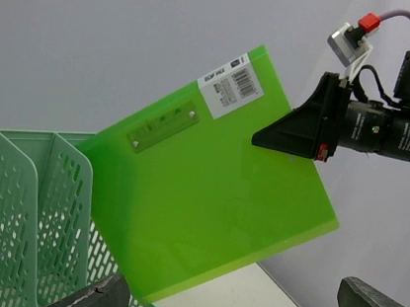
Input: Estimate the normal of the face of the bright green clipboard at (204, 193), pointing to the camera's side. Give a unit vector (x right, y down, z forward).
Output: (-0.26, 0.08, -0.96)
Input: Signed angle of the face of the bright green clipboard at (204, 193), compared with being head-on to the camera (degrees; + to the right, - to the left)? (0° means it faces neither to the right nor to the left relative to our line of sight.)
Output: -16
